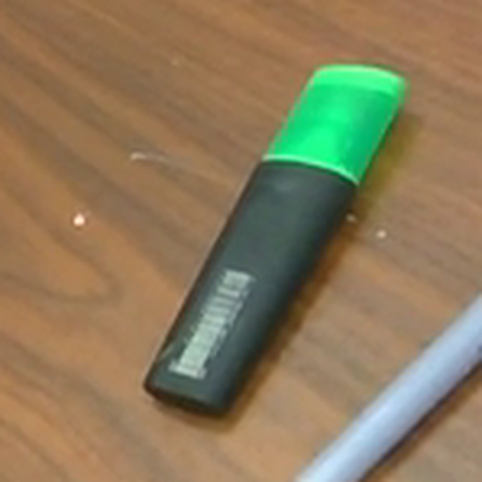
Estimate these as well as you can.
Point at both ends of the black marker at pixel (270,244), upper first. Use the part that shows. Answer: (375,67) and (173,406)
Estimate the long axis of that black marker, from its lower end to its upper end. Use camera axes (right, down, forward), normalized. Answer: [0.43, -0.83, 0.36]
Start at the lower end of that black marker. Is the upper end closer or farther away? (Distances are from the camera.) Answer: farther away
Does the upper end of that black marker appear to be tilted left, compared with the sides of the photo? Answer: no
